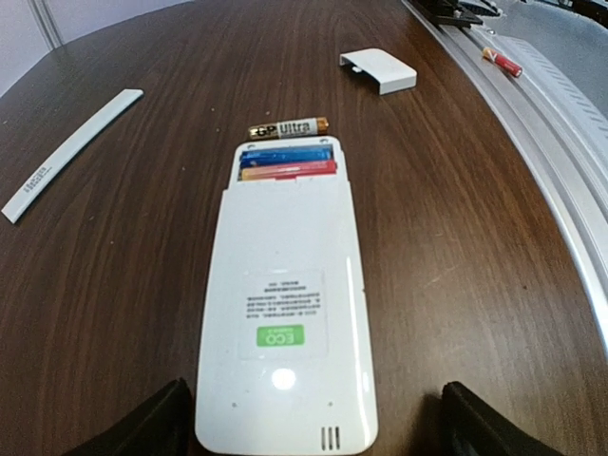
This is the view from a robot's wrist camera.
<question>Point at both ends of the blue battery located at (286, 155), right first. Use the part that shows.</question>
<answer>(332, 152) and (240, 160)</answer>
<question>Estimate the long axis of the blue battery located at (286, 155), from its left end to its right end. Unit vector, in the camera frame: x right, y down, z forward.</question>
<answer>[1.00, -0.07, -0.06]</answer>
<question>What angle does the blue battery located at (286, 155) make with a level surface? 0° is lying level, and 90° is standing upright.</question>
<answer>0°</answer>
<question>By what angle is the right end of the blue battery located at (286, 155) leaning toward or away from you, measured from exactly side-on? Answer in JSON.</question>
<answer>{"direction": "toward", "degrees": 6}</answer>
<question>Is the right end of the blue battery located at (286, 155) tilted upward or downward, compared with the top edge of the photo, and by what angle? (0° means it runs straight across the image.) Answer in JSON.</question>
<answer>{"direction": "up", "degrees": 5}</answer>
